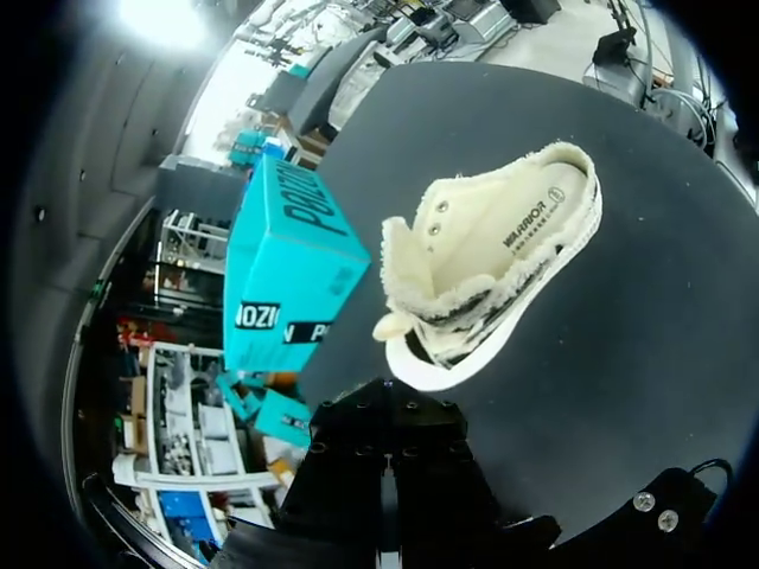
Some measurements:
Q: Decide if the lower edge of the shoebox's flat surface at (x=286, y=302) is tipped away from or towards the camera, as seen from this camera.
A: Away.
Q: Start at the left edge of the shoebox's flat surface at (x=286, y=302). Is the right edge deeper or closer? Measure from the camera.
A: Deeper.
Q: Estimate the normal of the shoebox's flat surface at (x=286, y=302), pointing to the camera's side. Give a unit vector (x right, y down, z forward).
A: [0.41, 0.64, -0.65]
